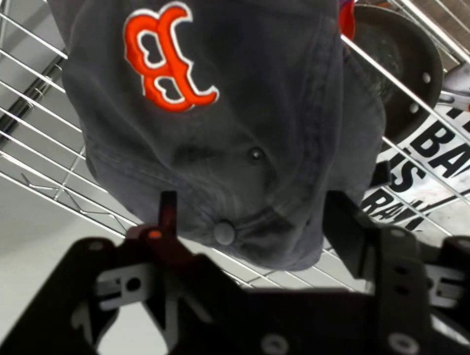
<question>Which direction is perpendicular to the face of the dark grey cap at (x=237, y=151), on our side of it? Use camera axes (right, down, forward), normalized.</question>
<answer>[-0.27, 0.53, -0.81]</answer>
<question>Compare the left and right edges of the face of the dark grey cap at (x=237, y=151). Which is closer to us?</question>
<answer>Right.</answer>
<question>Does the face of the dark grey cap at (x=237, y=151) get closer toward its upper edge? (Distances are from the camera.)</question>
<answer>Yes.</answer>
